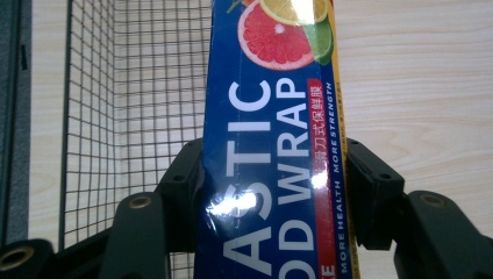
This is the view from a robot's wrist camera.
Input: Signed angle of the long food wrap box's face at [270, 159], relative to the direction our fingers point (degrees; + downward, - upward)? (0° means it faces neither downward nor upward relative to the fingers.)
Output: -36
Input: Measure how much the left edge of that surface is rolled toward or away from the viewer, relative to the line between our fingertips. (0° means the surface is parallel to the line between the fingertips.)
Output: Away by 3°.
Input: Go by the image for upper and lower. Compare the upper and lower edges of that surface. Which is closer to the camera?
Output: Lower.
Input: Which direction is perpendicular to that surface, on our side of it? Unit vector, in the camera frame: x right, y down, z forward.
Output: (-0.05, -0.30, -0.95)
